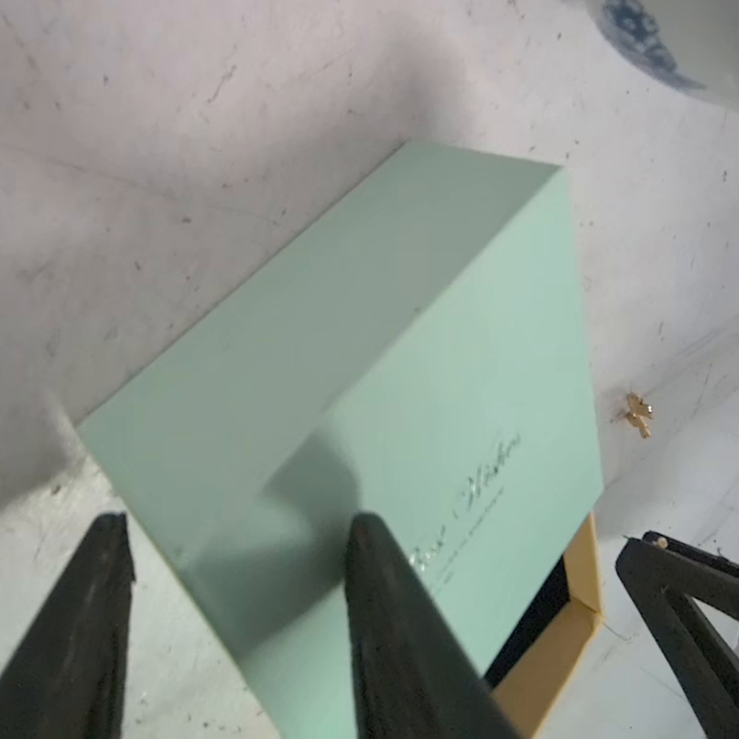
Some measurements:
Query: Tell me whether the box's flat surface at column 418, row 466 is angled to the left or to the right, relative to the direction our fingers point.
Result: To the right.
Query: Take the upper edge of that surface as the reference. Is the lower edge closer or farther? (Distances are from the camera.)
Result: Farther.
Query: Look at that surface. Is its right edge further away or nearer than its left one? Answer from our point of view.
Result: Further away.
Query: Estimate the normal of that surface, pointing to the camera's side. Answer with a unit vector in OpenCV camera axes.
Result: [0.74, 0.36, -0.57]
